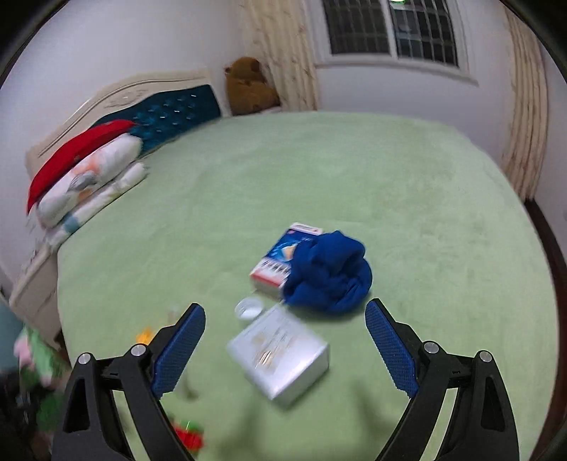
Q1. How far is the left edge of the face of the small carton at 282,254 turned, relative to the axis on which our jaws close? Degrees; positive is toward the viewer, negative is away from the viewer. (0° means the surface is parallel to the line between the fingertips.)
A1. -12

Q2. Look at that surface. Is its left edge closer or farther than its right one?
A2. farther

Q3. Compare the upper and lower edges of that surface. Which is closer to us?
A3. lower

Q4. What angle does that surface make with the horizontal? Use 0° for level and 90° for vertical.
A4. 2°

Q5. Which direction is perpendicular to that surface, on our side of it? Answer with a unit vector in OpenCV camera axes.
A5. [-0.21, -0.76, -0.61]

